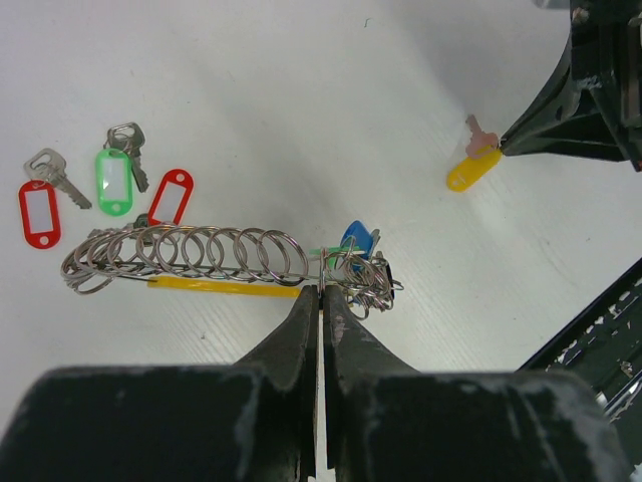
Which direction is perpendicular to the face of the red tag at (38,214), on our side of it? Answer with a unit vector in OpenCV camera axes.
(0.14, -0.07, -0.99)

